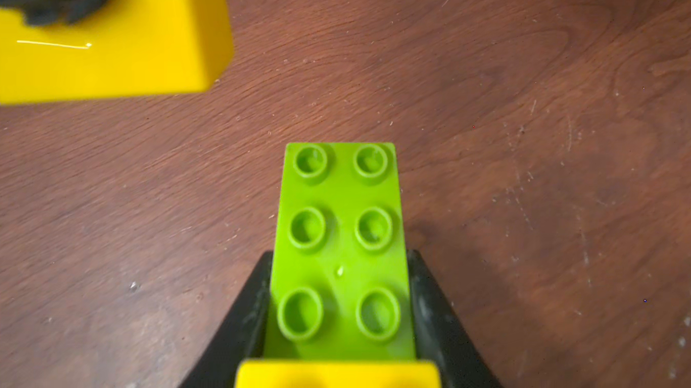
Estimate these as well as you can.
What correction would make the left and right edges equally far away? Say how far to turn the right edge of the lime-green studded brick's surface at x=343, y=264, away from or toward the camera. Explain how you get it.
Normal (right, down, forward): (0.00, -0.36, -0.93)
Result: 0 degrees

